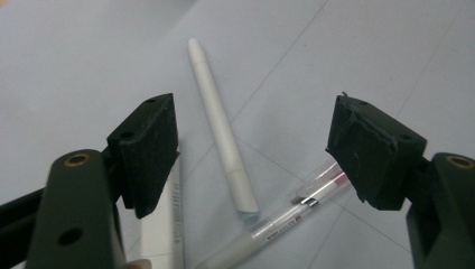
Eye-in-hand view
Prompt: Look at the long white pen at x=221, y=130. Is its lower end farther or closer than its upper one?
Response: Closer

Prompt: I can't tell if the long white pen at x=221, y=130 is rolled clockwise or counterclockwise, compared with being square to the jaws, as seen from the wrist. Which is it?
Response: CCW

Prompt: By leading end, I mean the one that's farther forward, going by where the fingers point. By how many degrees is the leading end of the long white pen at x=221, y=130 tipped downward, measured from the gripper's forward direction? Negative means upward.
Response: -45

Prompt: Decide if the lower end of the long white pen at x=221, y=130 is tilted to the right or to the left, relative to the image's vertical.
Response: Right

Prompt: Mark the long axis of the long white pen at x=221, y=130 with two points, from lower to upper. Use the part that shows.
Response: x=251, y=219 and x=191, y=39

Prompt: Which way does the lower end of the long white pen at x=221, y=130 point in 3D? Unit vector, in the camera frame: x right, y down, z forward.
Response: [0.31, 0.85, -0.43]

